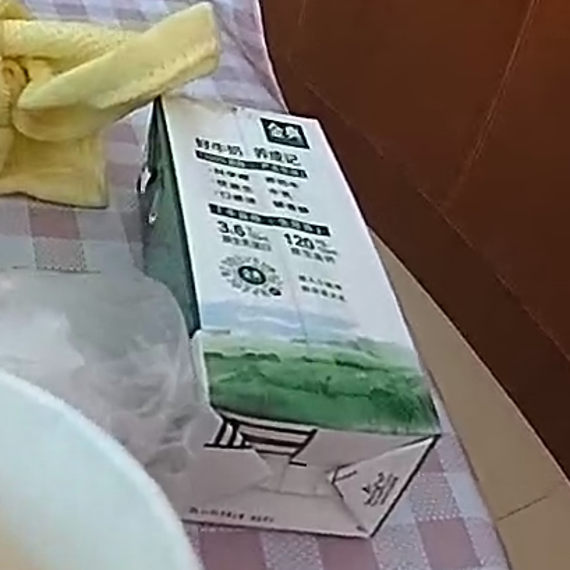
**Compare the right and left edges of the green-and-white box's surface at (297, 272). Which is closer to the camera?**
The left edge.

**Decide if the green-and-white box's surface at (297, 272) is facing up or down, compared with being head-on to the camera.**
Up.

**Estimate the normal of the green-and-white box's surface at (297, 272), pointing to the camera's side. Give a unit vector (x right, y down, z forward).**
[0.32, -0.77, -0.55]

